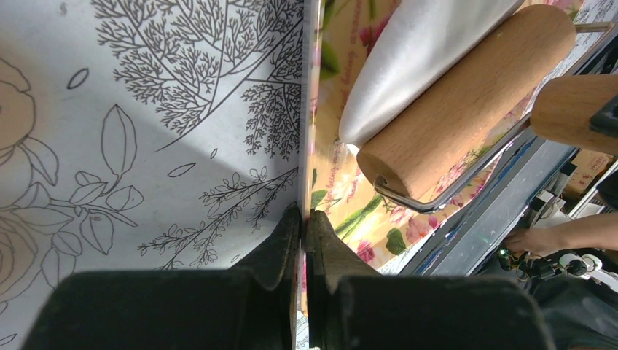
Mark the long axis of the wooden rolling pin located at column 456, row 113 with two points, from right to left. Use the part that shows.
column 563, row 12 and column 376, row 187
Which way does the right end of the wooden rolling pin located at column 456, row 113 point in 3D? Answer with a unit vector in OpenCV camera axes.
x=0.74, y=-0.65, z=0.16
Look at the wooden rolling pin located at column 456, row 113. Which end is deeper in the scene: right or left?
the right end
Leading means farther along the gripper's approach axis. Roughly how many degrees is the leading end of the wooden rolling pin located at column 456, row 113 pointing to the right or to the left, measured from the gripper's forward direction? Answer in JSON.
{"direction": "right", "degrees": 51}
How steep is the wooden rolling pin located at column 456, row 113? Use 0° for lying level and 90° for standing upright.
0°
